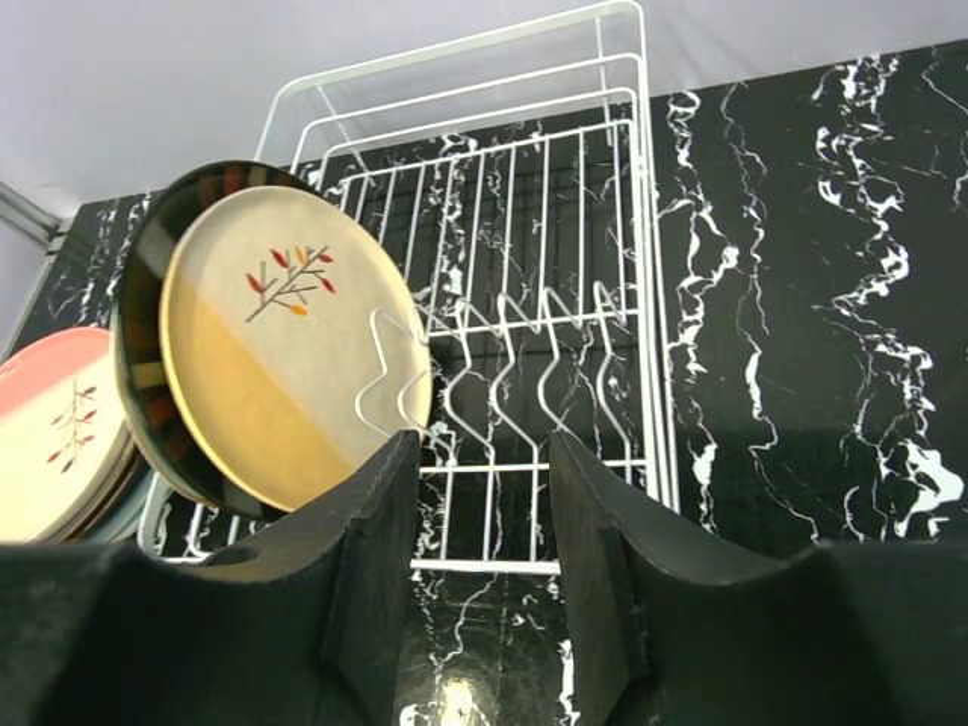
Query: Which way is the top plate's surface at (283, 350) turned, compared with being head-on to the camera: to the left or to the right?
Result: To the right
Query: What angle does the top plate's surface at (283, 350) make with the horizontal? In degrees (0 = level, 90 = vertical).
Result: 72 deg
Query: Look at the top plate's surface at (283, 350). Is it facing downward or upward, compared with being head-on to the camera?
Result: Upward
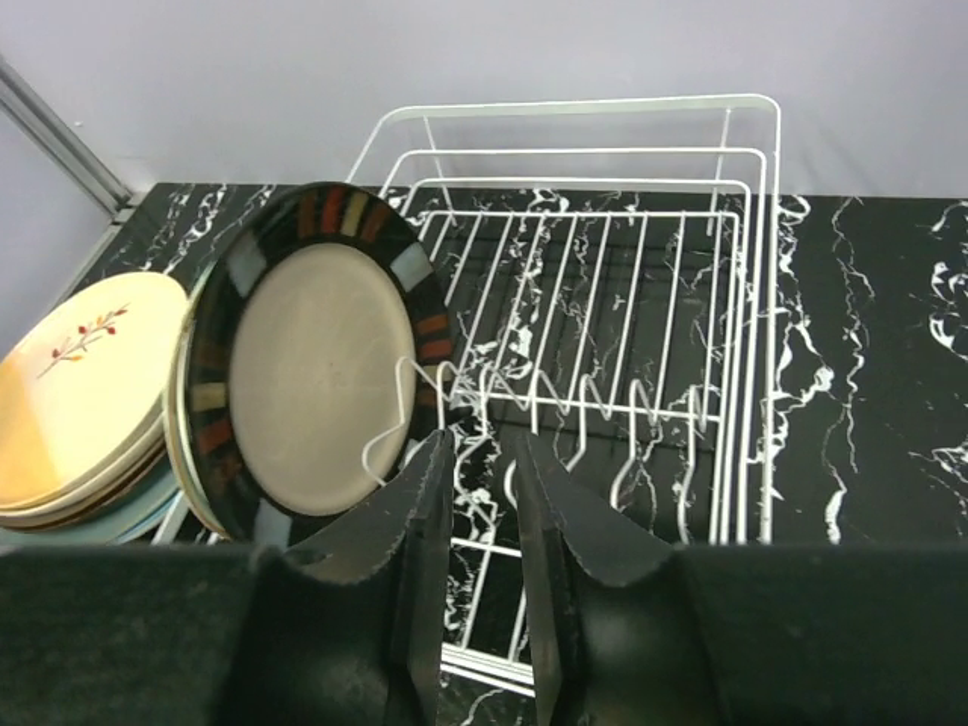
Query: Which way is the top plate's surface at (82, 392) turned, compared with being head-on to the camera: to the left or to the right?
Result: To the left
